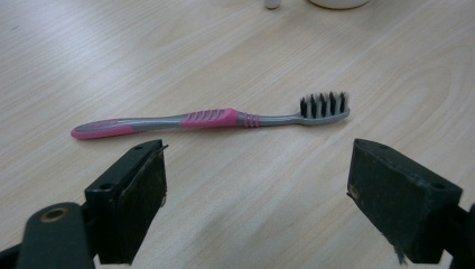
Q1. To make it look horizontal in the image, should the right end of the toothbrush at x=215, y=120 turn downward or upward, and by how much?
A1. turn it 3° down

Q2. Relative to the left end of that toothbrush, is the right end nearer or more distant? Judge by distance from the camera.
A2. nearer

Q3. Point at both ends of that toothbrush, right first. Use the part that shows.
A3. x=348, y=112 and x=70, y=129

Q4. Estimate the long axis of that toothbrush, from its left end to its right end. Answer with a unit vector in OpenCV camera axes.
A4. x=1.00, y=-0.05, z=-0.07

